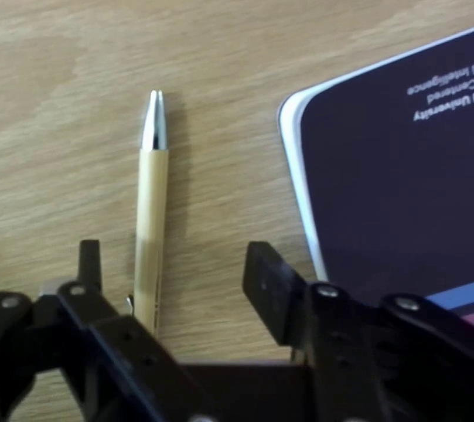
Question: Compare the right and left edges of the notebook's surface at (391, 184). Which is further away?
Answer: Right.

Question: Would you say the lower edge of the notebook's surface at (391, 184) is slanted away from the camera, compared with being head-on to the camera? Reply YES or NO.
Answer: YES

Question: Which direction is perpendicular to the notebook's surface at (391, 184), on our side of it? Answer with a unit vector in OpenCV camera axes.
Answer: x=0.30, y=0.26, z=-0.92

